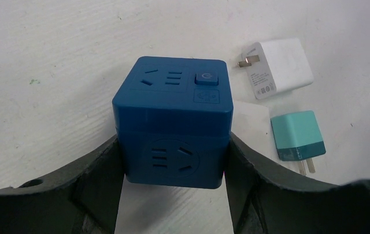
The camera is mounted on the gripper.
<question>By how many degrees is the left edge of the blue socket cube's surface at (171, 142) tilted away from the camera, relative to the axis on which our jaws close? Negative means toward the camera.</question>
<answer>5</answer>
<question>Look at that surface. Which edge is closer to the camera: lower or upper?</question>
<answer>upper</answer>
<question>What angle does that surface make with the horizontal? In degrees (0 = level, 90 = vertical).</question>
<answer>52 degrees</answer>
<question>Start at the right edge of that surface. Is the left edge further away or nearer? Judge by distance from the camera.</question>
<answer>further away</answer>
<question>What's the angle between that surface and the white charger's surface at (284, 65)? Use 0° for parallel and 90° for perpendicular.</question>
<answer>51 degrees</answer>
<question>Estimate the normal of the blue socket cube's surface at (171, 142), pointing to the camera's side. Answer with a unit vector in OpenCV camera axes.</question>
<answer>[-0.08, 0.58, -0.81]</answer>
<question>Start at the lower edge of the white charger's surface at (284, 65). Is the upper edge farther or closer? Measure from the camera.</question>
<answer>farther</answer>
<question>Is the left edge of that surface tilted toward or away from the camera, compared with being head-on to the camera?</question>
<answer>toward</answer>
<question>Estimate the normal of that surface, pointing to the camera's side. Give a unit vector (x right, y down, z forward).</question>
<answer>[0.35, -0.16, -0.92]</answer>
